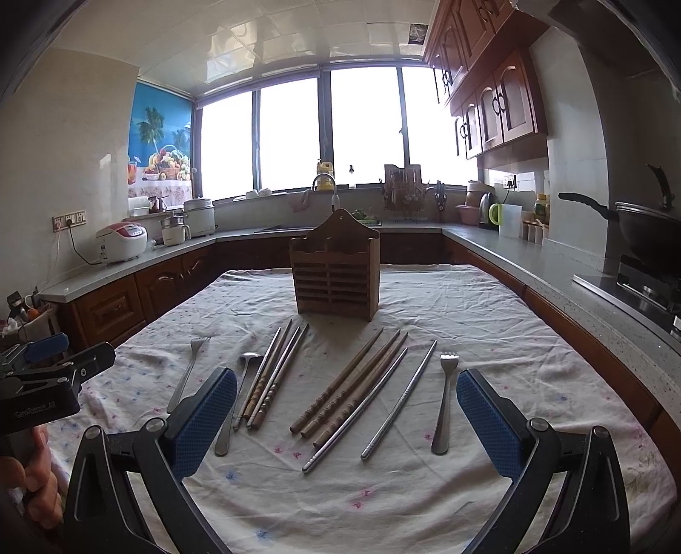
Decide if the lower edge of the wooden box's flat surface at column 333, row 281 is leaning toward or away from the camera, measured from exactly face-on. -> Away.
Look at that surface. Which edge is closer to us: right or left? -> Right.
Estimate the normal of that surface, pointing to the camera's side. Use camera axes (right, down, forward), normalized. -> x=-0.34, y=0.28, z=-0.90
